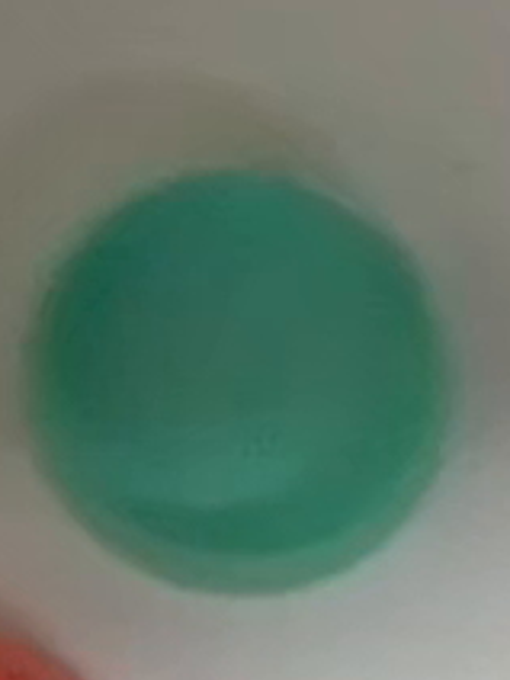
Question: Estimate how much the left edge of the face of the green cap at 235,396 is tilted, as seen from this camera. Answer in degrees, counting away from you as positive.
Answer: 4

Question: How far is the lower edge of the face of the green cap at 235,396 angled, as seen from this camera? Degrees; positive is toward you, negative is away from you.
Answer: -7

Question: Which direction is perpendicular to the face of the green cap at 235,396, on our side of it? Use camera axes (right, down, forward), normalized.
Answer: [-0.05, 0.10, -0.99]

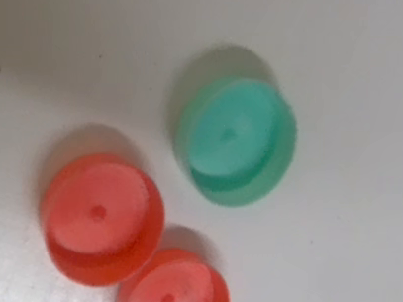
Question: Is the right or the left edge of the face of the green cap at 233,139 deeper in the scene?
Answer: right

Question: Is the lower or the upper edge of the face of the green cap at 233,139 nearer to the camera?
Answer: upper

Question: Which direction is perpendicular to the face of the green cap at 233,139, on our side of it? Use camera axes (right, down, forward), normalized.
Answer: [0.40, 0.32, -0.86]

